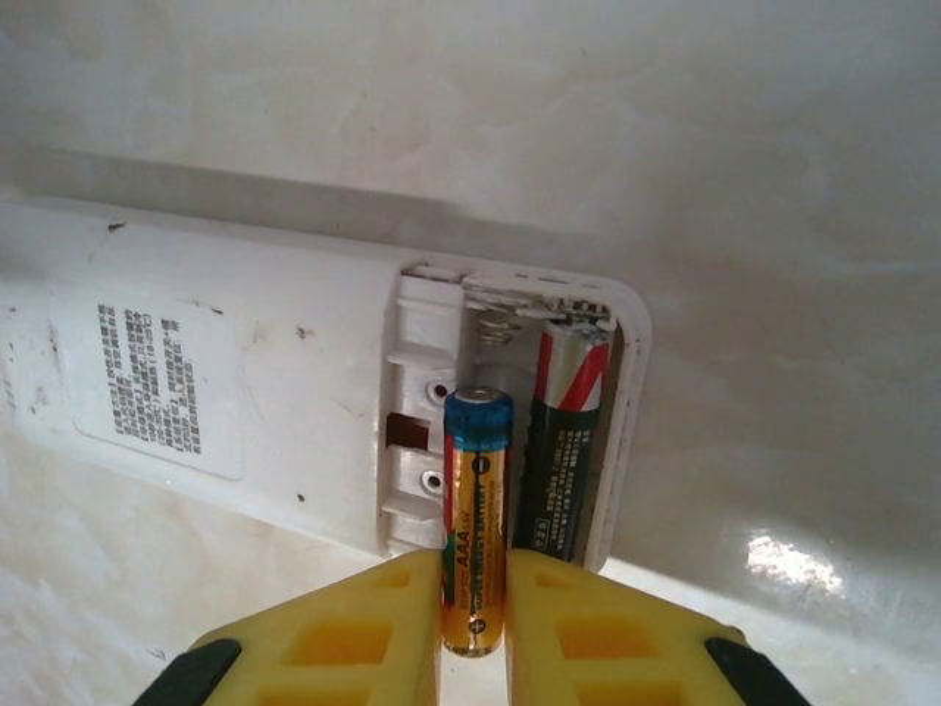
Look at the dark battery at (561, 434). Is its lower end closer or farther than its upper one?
Farther.
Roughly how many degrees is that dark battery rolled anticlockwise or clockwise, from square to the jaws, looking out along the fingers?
Clockwise by 4 degrees.
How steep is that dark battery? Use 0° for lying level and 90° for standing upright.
1 degree.
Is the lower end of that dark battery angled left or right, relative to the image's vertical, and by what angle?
Left by 7 degrees.
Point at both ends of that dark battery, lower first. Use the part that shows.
(545, 556) and (576, 317)
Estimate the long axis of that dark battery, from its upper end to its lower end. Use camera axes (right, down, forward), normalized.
[-0.07, 0.95, 0.30]
